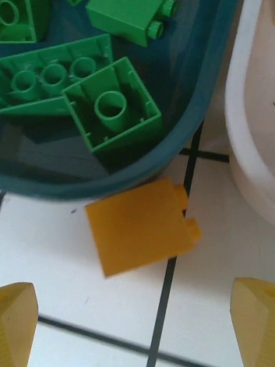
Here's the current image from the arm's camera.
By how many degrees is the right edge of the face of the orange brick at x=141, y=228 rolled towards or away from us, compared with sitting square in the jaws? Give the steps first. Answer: Normal (right, down, forward): x=-0.13, y=-0.19, z=-0.97
Line between the fingertips: x=1.00, y=-0.02, z=0.03
Result: 9° towards
